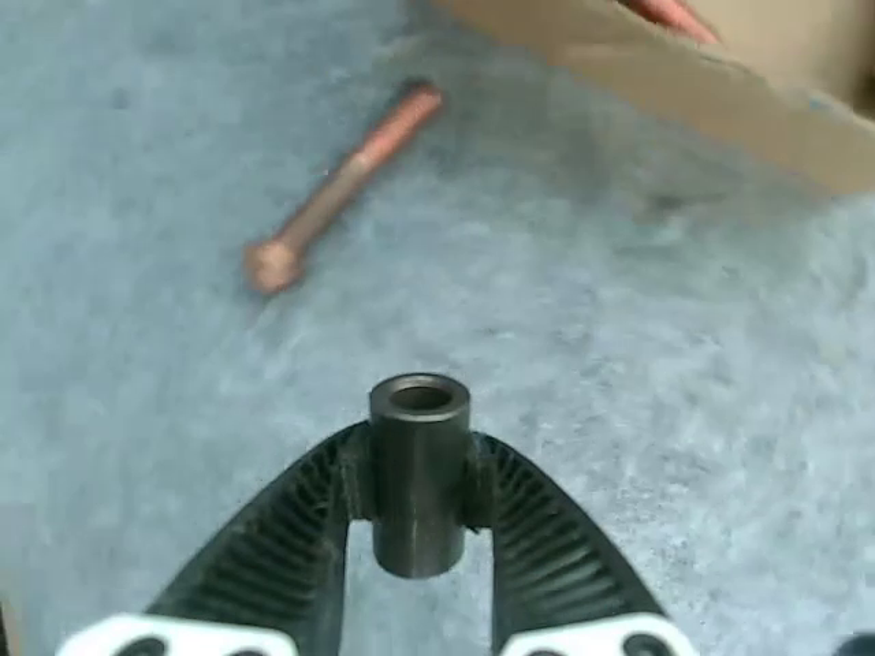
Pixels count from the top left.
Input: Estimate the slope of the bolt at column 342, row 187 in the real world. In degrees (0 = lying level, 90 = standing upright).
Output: 4°
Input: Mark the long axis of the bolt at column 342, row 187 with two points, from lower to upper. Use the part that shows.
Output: column 252, row 287 and column 433, row 84
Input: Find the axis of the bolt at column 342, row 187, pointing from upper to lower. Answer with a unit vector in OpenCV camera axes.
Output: x=-0.66, y=0.75, z=0.02
